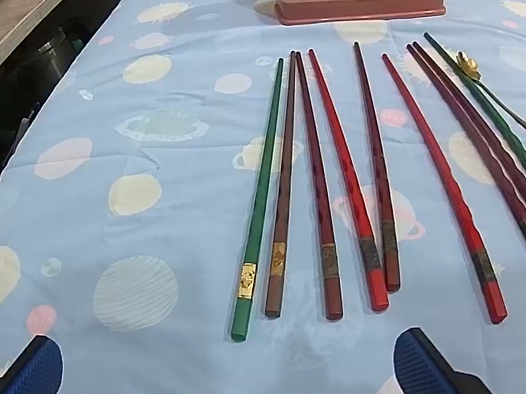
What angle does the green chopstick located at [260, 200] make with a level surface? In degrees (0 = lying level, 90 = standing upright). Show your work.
Ends: upper [281, 58]; lower [236, 341]
Axis, lower to upper (right, down, forward): x=0.11, y=-0.75, z=0.65
Up: x=-0.09, y=-0.65, z=-0.76
Result: 1 deg.
